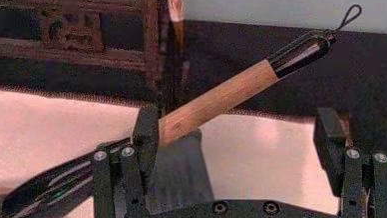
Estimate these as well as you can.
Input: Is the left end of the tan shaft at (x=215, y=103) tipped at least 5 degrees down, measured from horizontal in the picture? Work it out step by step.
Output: Ends: left (x=155, y=136); right (x=273, y=70)
Result: yes
